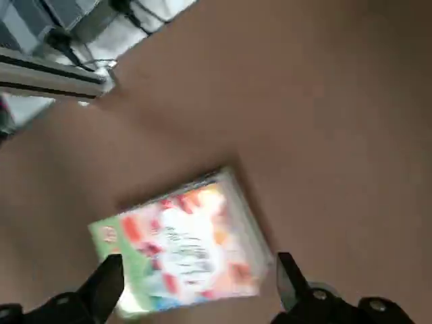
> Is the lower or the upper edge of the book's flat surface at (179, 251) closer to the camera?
The upper edge.
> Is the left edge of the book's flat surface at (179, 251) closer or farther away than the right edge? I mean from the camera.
Farther away.
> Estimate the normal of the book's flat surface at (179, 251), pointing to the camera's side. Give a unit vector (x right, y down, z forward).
[-0.25, 0.11, -0.96]
